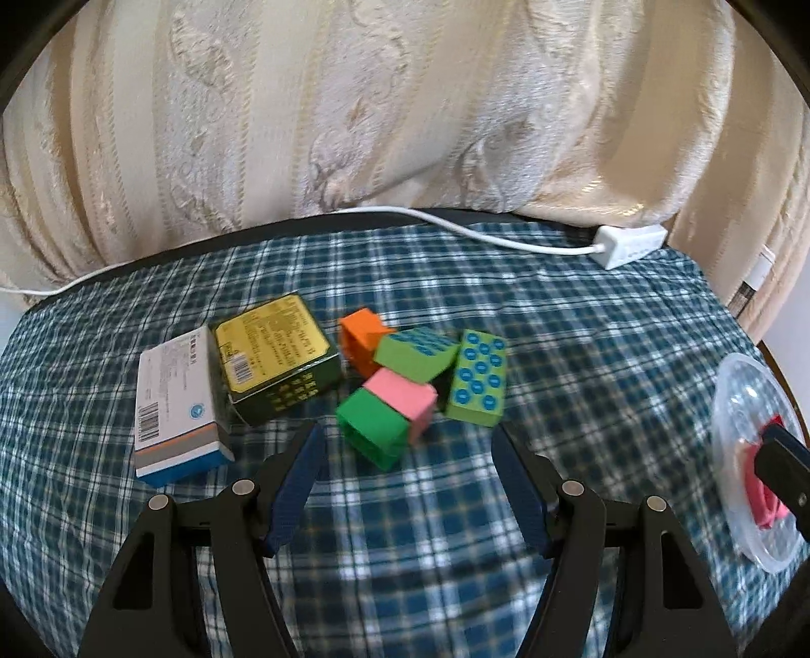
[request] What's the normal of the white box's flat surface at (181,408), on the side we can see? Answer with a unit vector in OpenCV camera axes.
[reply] (0.03, -0.68, -0.73)
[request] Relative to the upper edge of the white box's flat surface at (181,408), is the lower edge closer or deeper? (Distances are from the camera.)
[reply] Closer
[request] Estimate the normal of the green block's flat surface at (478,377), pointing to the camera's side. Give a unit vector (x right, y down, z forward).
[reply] (0.04, -0.70, -0.71)
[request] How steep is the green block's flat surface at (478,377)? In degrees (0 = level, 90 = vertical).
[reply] 1°
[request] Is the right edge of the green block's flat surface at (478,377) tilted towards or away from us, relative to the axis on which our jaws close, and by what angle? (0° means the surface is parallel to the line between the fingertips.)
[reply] 2° away from us
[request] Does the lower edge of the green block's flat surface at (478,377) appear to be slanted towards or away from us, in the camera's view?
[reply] Towards us
